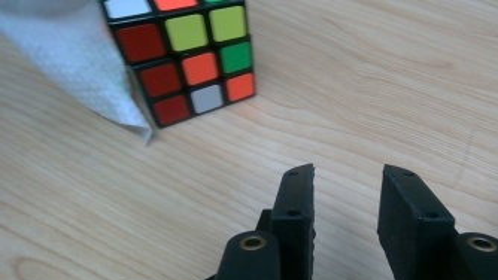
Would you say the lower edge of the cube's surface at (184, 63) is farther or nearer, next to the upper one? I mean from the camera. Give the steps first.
Normal (right, down, forward): x=0.40, y=0.64, z=-0.65
Result: farther
